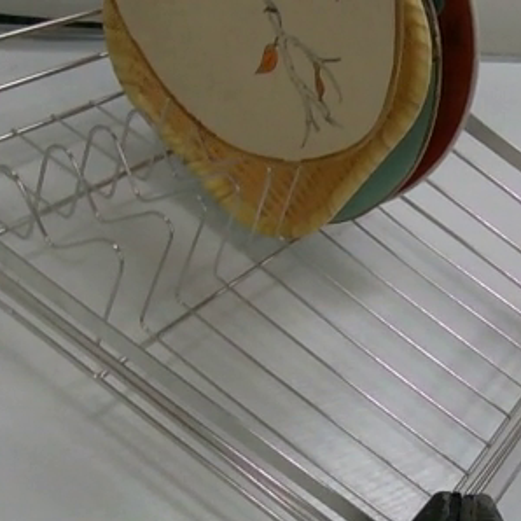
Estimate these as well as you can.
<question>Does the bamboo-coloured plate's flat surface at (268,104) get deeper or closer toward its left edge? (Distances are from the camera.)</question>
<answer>Deeper</answer>
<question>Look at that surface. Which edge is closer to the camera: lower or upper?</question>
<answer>Upper</answer>
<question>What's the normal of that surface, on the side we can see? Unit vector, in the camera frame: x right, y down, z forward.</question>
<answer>(-0.58, 0.44, -0.68)</answer>
